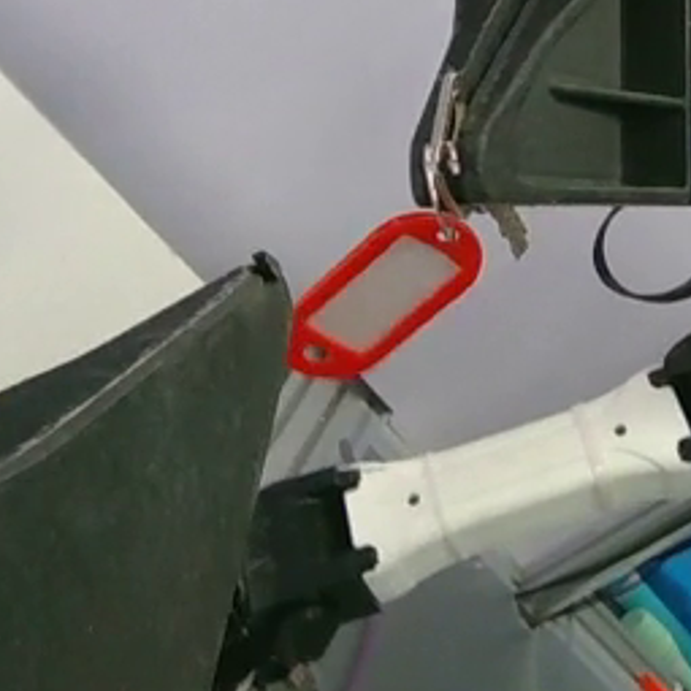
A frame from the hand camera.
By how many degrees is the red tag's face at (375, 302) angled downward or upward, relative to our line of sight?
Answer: 33° down
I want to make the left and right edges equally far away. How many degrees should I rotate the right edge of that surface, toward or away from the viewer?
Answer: turn it 2° away from the viewer
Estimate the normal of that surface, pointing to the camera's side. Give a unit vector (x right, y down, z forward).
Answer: (-0.06, 0.58, -0.82)
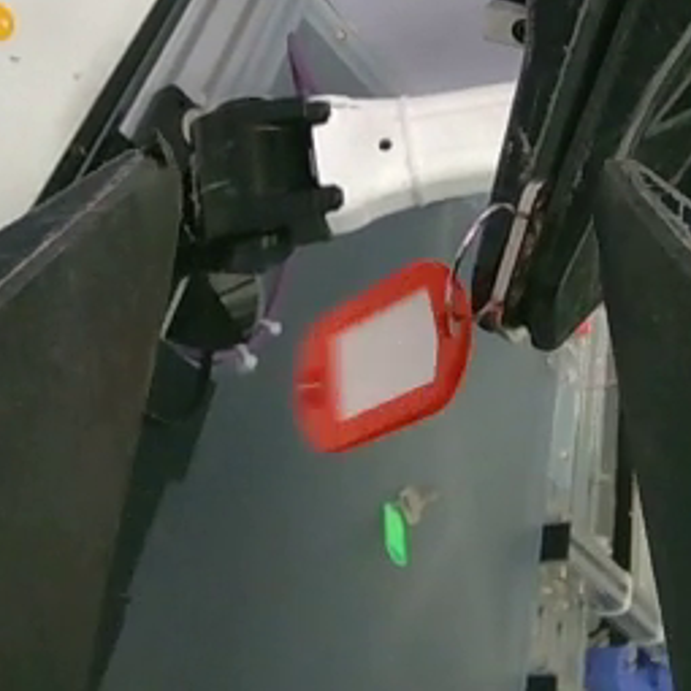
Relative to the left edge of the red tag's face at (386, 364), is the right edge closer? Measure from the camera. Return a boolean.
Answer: true
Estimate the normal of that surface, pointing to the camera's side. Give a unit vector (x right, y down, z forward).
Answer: (-0.67, -0.34, -0.66)
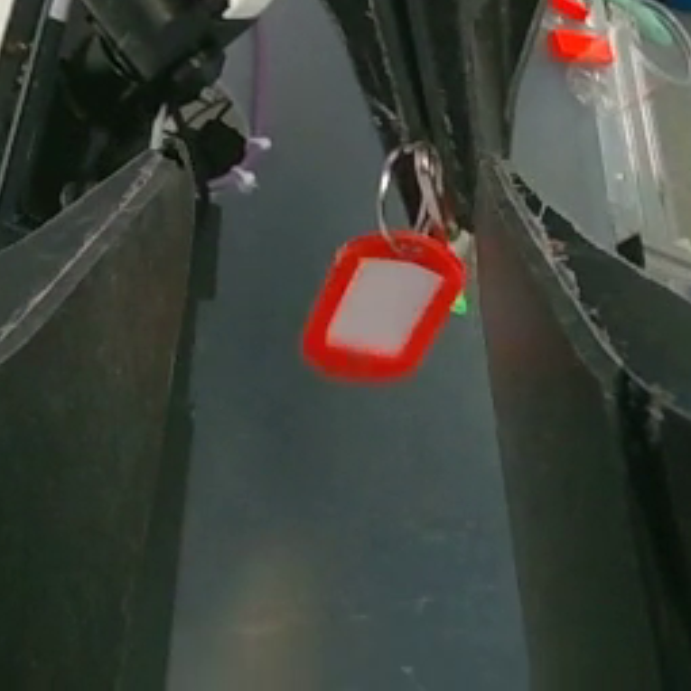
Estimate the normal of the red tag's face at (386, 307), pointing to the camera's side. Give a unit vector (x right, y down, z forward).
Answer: (-0.23, 0.68, -0.70)
